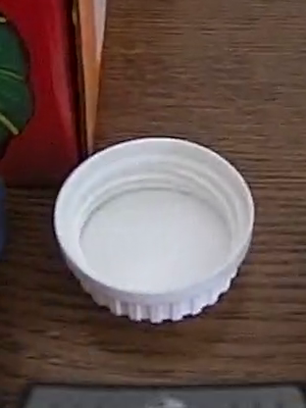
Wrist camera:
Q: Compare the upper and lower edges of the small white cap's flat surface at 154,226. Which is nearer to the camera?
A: the lower edge
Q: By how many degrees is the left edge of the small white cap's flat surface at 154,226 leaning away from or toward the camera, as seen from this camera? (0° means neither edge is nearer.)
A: away from the camera by 2 degrees
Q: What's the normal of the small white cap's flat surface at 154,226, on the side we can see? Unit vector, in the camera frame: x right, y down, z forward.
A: [-0.03, -0.49, -0.87]
